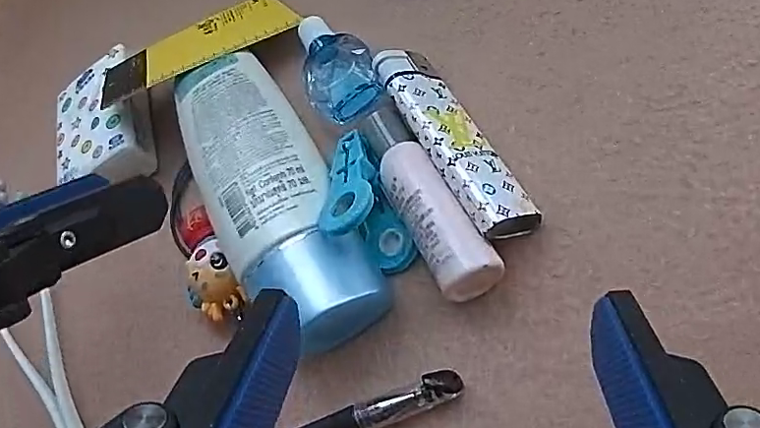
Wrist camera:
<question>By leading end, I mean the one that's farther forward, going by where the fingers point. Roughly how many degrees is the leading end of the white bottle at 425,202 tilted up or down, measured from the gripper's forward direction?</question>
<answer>up by 32°</answer>
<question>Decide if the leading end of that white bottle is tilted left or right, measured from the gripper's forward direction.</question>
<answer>left</answer>
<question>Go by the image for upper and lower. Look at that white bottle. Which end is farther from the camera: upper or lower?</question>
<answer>the upper end</answer>
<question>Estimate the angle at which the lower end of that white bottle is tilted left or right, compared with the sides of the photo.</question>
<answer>right by 32°</answer>
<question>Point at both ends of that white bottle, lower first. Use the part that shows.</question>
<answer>482,294 and 369,110</answer>
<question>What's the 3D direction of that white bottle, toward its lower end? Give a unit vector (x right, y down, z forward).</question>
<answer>x=0.39, y=0.72, z=-0.57</answer>
